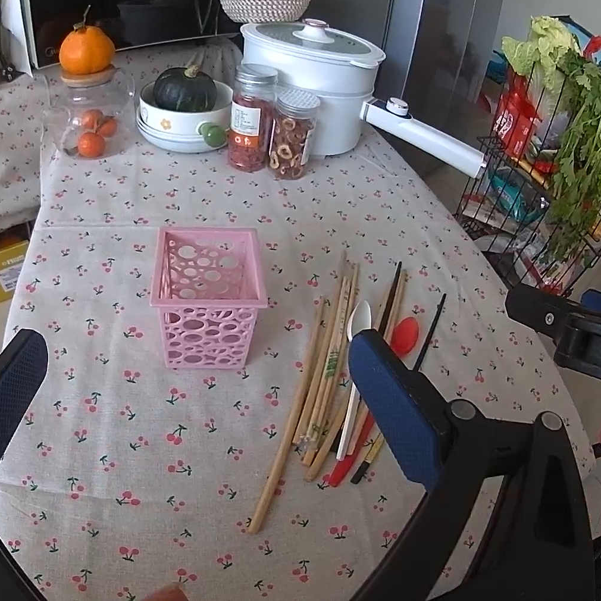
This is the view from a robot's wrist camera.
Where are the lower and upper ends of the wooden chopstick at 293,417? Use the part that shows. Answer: 251,533 and 323,296
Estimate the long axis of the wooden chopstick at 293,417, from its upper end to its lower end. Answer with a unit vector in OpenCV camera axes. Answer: x=-0.19, y=0.72, z=-0.66
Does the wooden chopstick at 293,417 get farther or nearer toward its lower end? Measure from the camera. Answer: Nearer
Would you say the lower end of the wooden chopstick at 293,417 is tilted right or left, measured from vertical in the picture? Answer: Left
